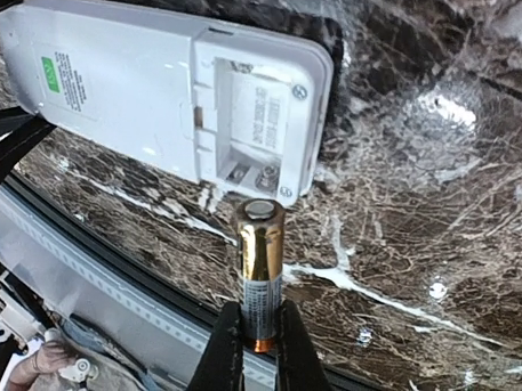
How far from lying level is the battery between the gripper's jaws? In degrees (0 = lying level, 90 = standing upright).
19°.

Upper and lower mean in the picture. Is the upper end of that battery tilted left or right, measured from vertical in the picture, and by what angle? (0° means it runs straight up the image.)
2° right.

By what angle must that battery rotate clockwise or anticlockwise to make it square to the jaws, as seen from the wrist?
Turn it 2° anticlockwise.

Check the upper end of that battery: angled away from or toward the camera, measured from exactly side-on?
Toward.

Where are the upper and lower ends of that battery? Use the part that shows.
264,200 and 258,351

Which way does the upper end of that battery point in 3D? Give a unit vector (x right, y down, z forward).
(0.02, -0.88, -0.48)

